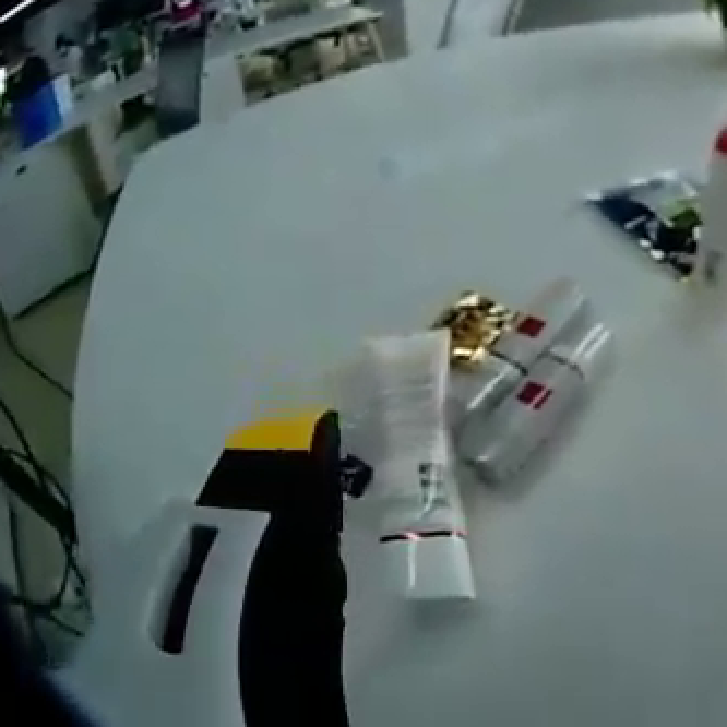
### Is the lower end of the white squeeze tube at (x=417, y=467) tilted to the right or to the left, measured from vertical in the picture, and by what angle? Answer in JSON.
{"direction": "right", "degrees": 5}

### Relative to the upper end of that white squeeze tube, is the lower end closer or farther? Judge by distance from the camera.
closer

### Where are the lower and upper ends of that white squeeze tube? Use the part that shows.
(x=435, y=601) and (x=411, y=330)

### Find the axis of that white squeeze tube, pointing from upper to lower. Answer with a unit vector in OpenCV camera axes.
[-0.08, 0.71, -0.70]

